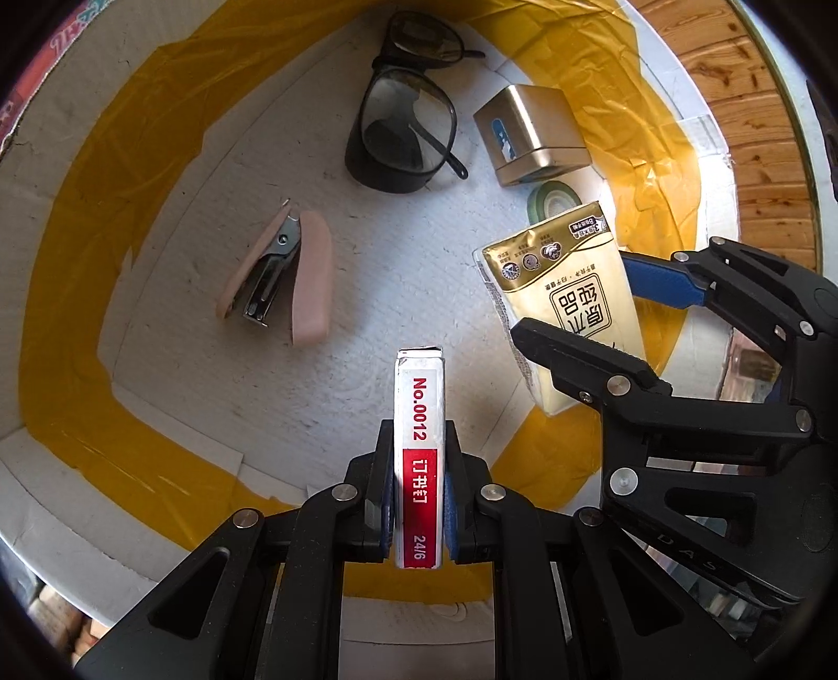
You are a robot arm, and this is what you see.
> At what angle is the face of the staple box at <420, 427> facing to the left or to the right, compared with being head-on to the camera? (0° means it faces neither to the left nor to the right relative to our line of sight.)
0°.
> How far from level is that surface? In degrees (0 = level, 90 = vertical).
27°.
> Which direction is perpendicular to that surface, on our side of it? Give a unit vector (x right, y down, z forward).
(-0.01, -0.17, -0.99)
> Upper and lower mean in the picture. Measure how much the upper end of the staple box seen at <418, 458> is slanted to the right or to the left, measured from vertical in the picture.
To the right by 1°.
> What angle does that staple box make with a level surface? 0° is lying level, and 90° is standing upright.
14°.
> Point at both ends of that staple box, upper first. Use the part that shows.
<420, 347> and <416, 569>
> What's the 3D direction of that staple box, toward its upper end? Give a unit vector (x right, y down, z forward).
(0.01, -0.99, 0.14)
